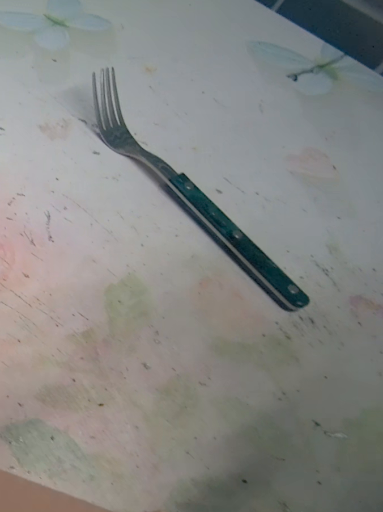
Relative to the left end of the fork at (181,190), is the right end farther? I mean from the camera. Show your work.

Ends: right (303,306); left (77,91)
Axis, left to right (right, down, forward): x=0.60, y=0.76, z=-0.25
Result: no

